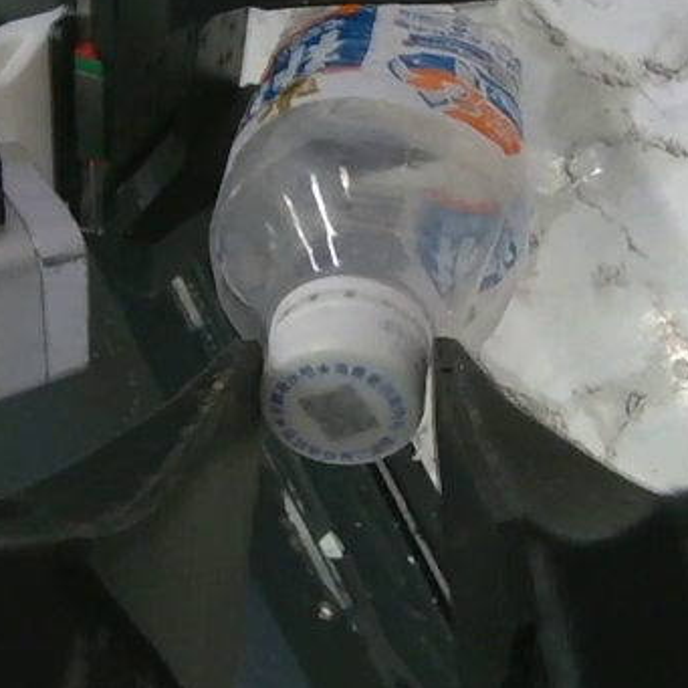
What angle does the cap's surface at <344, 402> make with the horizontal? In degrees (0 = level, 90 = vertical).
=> 33°
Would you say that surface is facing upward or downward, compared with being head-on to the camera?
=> Down
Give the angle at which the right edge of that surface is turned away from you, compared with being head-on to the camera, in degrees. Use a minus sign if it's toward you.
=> -6
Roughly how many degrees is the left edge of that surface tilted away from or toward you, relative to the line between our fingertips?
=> 2° away
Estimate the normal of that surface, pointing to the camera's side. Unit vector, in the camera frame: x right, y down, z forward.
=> (-0.07, 0.62, -0.78)
